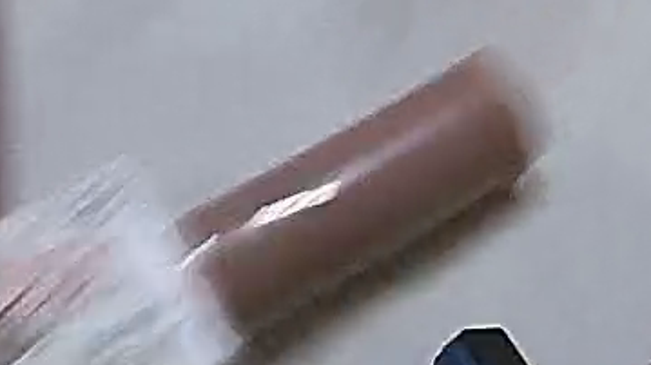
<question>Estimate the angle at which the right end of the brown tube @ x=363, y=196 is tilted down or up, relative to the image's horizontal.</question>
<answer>30 deg up</answer>
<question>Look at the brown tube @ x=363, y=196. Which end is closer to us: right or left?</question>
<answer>the left end</answer>
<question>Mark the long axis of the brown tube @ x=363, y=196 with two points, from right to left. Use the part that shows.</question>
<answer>x=521, y=101 and x=203, y=287</answer>
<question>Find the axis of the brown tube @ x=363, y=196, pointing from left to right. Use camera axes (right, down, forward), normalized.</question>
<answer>(0.85, -0.48, 0.19)</answer>
